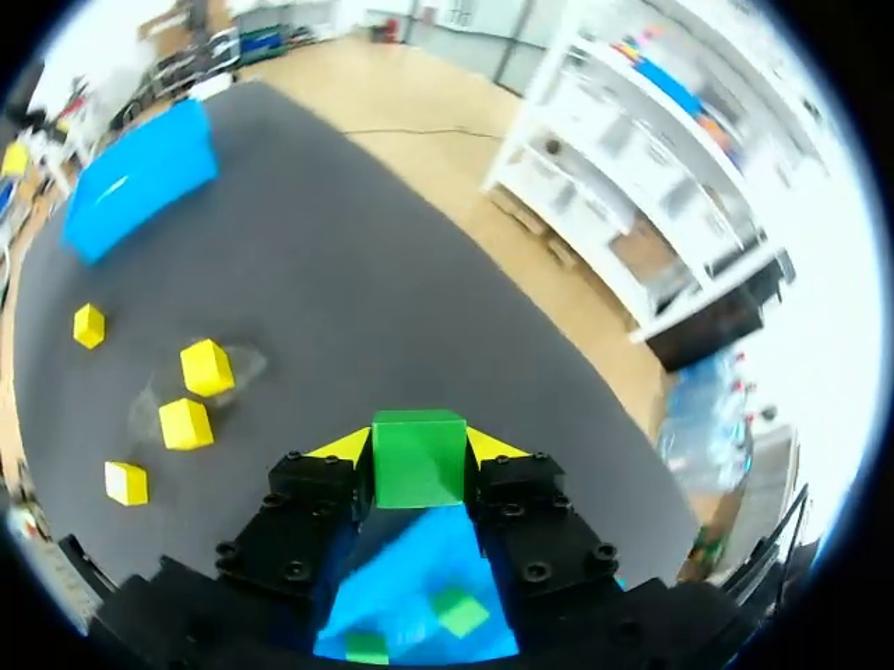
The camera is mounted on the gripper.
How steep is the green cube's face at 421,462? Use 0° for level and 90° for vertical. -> 12°
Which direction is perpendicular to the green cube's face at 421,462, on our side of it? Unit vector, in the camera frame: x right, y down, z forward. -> (0.14, -0.19, -0.97)
